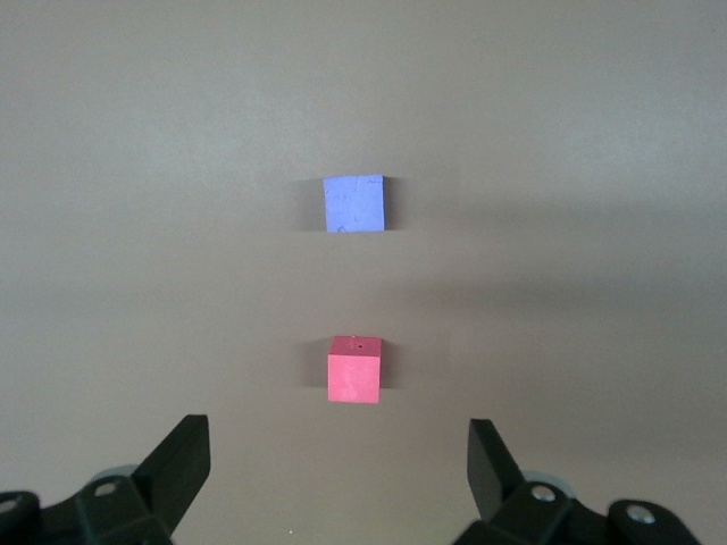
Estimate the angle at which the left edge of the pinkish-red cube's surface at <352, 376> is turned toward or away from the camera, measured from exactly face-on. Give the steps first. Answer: Normal (right, down, forward): x=-0.02, y=0.22, z=-0.98
Result: 3 degrees away.
